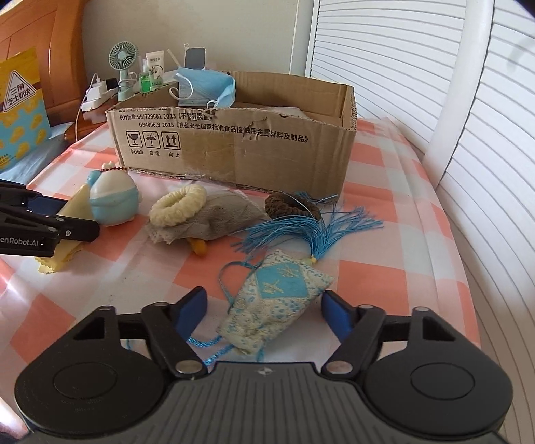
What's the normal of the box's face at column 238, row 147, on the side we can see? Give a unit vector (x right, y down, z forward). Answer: x=-0.26, y=0.65, z=-0.71
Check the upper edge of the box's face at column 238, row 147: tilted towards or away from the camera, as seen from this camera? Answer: towards the camera
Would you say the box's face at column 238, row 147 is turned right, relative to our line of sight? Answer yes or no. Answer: no
